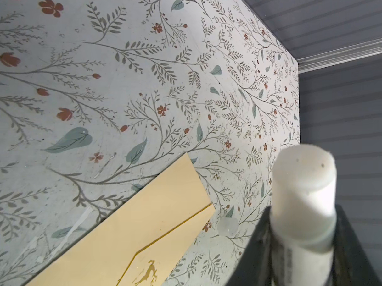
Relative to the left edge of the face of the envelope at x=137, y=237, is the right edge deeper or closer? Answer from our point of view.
deeper
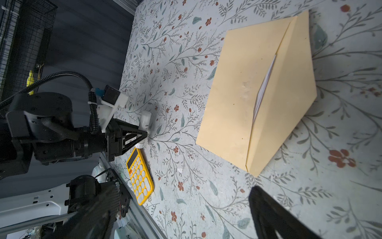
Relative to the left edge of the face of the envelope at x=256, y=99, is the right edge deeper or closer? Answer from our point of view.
closer
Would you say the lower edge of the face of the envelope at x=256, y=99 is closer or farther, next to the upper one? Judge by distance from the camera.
closer
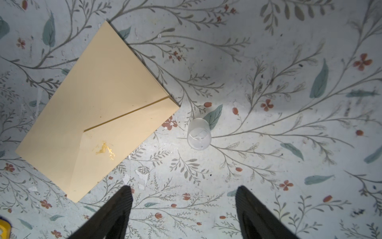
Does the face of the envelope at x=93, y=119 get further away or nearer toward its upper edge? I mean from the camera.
nearer
